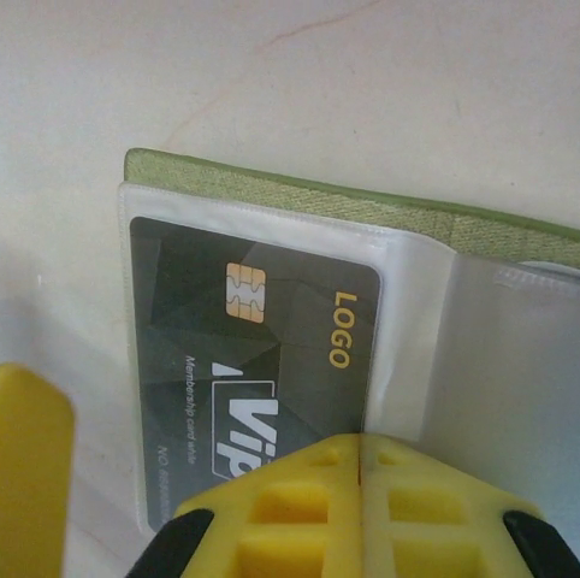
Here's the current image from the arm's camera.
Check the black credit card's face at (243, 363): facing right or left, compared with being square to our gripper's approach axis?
left
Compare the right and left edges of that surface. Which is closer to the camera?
right
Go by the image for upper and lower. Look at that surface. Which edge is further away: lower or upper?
lower
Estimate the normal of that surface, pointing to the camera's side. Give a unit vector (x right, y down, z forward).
(-0.56, 0.26, -0.79)
